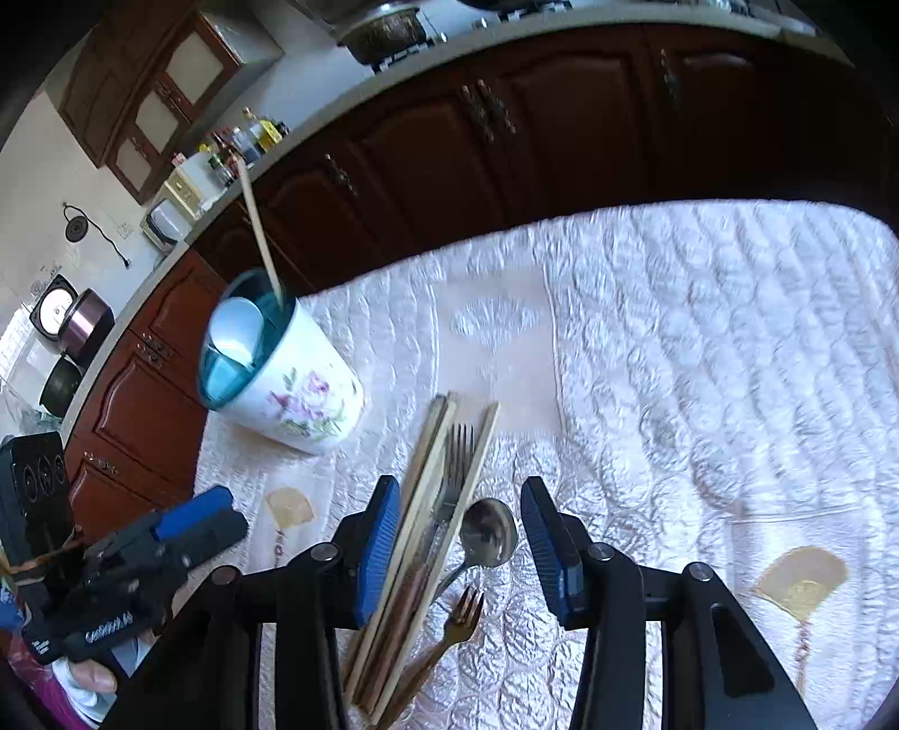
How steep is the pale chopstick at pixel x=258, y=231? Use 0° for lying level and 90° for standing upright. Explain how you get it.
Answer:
Ends: lower x=283, y=307; upper x=239, y=155
Axis, upper to lower (right, down, forward): x=0.13, y=0.82, z=0.56
Up: x=-0.43, y=-0.58, z=-0.69
Result: 66 degrees
